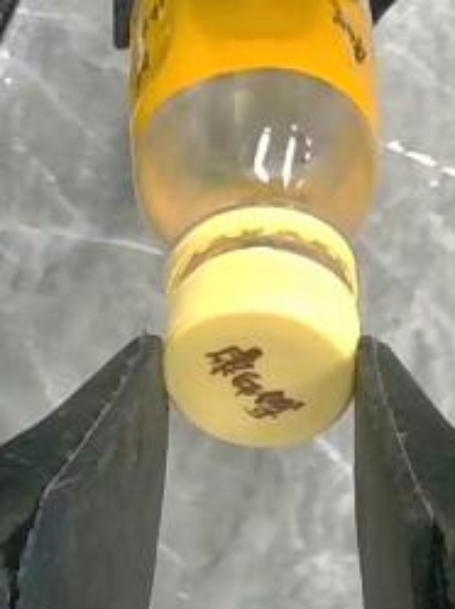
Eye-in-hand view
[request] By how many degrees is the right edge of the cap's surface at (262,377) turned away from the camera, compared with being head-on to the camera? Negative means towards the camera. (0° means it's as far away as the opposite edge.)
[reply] -1
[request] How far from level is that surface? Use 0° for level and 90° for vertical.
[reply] 40°.
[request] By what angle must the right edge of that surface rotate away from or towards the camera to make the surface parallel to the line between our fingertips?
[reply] Turn it 1° towards the camera.
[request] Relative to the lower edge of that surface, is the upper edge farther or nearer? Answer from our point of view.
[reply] Nearer.
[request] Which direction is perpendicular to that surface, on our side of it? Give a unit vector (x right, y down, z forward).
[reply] x=-0.05, y=0.64, z=-0.77
